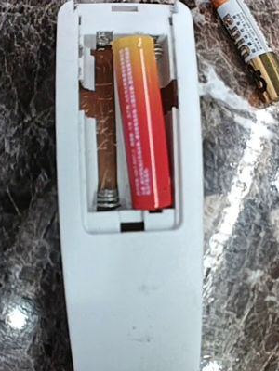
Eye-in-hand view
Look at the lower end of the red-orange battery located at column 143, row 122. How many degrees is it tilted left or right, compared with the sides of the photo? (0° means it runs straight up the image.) 7 degrees right
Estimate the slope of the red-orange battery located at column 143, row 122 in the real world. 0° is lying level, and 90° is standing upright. 3 degrees
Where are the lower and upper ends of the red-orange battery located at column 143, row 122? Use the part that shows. column 153, row 210 and column 133, row 35
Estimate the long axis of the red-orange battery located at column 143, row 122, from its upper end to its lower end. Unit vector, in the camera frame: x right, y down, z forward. x=0.11, y=0.99, z=0.04
